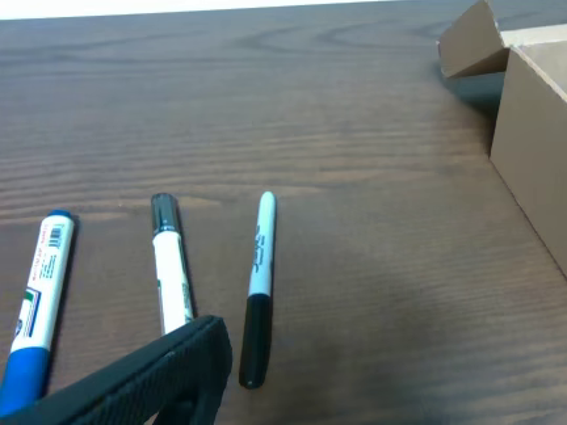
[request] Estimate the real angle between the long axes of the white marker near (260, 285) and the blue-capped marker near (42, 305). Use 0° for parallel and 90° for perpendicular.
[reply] 13°
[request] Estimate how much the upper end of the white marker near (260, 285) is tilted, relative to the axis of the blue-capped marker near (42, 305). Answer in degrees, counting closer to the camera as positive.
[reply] 4
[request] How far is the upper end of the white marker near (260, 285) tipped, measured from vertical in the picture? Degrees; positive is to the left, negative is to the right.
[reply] -4
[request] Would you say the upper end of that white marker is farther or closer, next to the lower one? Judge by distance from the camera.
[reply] farther
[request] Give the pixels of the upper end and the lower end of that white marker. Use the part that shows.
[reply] (267, 192) and (253, 387)
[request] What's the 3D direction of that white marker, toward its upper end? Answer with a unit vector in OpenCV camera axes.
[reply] x=0.02, y=-0.77, z=0.63
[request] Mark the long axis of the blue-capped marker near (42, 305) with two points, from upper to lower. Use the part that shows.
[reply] (59, 210) and (20, 412)
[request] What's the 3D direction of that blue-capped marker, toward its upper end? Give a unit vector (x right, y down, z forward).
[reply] x=-0.20, y=-0.71, z=0.68
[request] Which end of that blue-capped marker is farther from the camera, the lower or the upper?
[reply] upper
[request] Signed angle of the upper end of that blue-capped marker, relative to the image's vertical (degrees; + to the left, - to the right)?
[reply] -11
